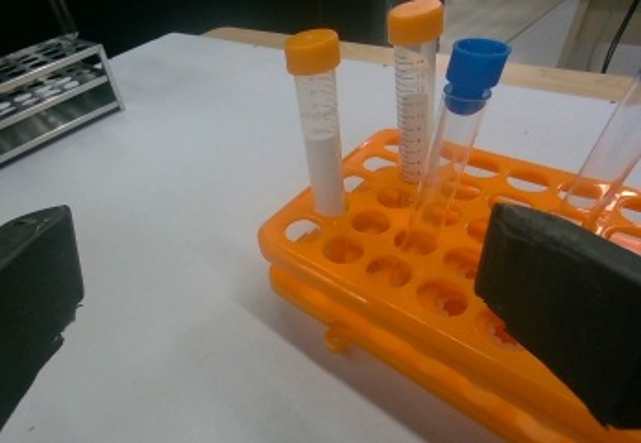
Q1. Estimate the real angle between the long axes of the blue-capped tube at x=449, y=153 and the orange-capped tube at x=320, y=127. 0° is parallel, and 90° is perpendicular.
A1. 9 degrees

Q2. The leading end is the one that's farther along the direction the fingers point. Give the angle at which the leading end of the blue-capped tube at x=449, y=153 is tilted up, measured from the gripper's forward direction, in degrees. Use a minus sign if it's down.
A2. -60

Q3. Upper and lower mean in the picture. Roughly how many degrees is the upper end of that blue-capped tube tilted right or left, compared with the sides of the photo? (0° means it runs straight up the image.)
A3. 17 degrees right

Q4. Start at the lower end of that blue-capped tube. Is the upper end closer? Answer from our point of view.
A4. yes

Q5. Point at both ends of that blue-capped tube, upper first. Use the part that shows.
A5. x=485, y=39 and x=418, y=254

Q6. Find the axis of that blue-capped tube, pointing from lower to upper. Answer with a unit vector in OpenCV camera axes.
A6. x=0.01, y=-0.68, z=-0.73

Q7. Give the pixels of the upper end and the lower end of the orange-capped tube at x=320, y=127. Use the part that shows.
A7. x=309, y=30 and x=331, y=216

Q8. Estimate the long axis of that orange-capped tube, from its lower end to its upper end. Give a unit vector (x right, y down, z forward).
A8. x=-0.10, y=-0.74, z=-0.66

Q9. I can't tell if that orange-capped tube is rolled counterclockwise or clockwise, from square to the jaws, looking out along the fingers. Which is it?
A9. counterclockwise

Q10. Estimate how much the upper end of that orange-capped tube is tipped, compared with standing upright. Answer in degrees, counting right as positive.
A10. -4

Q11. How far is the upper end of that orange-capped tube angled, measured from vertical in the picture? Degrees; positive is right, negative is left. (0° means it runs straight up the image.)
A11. -7

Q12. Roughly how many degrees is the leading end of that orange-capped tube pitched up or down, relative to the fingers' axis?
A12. 67 degrees down

